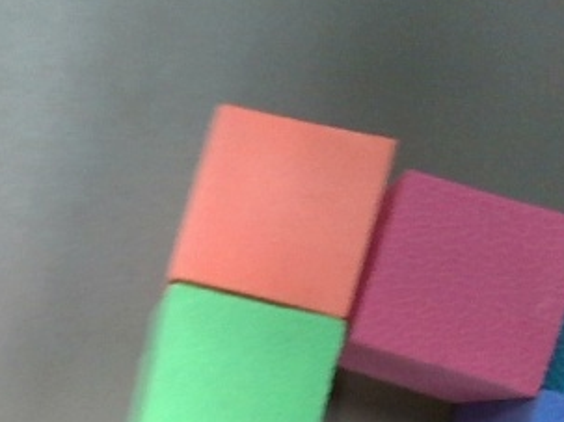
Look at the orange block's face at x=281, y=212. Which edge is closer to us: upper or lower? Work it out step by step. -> Normal (right, down, forward): x=0.23, y=-0.30, z=-0.93
Result: Lower
